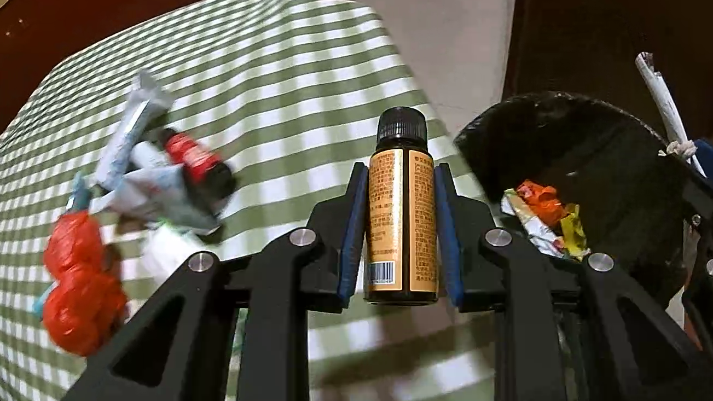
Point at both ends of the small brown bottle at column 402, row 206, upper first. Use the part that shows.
column 401, row 106 and column 403, row 304

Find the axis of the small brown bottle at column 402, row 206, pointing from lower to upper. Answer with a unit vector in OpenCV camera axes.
(0.06, -0.94, 0.35)

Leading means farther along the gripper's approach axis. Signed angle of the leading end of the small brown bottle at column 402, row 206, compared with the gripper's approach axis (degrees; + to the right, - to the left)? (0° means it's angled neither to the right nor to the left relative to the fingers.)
0

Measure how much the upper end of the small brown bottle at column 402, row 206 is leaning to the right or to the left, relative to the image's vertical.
left by 1°

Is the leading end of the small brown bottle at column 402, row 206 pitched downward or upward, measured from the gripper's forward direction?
up

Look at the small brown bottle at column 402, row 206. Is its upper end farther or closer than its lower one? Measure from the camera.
farther

